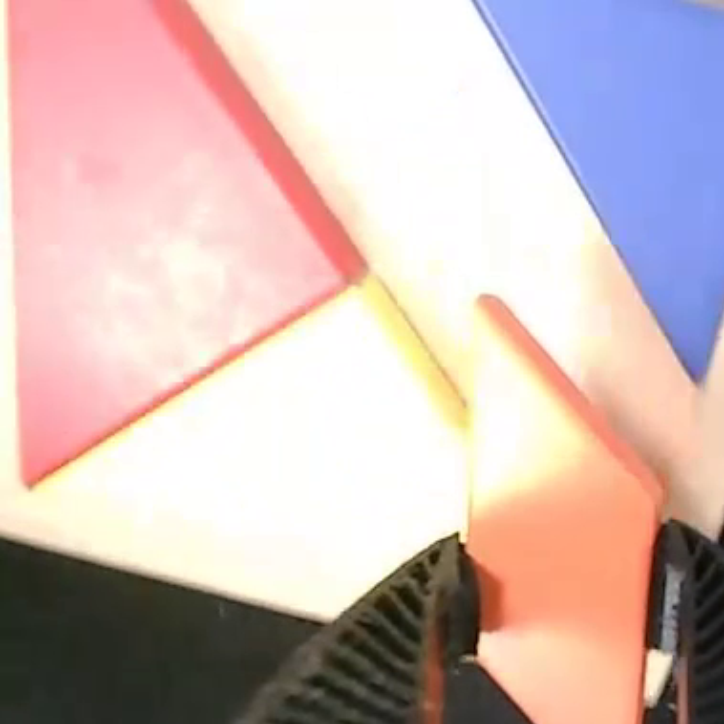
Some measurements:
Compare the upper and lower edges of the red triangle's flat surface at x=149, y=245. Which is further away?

the lower edge

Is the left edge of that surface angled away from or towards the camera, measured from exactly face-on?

away from the camera

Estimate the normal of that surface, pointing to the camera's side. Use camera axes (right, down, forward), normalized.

x=-0.34, y=0.31, z=-0.89

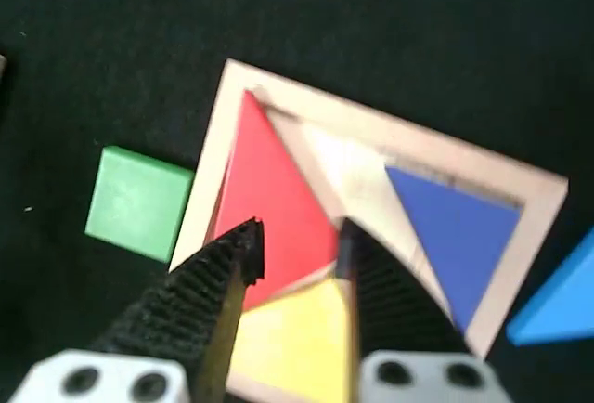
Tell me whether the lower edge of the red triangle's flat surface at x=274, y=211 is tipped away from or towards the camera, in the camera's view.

away from the camera

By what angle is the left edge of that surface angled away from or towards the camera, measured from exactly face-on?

10° away from the camera

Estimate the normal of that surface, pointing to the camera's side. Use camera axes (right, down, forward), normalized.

x=-0.11, y=0.26, z=-0.96

